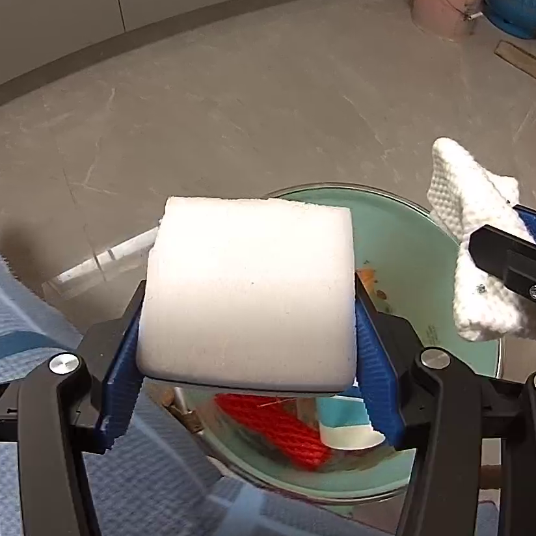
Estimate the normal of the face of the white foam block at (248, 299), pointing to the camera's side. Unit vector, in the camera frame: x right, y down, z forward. x=0.10, y=-0.41, z=-0.91
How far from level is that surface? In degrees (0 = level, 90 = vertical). 4°.
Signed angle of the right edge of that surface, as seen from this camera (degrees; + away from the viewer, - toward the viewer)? 4
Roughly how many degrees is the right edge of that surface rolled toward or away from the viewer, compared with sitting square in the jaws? 2° away.
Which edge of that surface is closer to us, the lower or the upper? Lower.
